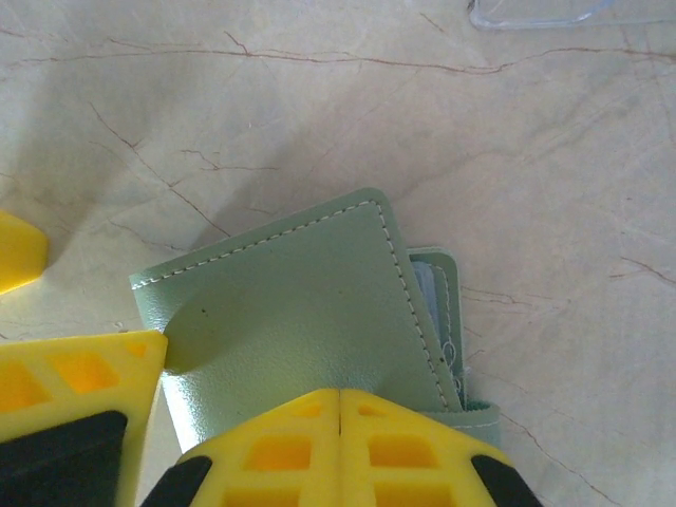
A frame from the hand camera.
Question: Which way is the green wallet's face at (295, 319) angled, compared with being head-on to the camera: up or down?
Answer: Down.

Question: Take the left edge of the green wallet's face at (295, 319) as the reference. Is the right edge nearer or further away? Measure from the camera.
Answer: Nearer.

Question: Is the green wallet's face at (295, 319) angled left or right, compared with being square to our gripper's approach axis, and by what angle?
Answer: 5° left.

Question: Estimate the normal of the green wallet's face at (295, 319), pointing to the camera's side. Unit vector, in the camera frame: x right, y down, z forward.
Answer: (-0.08, 0.08, -0.99)

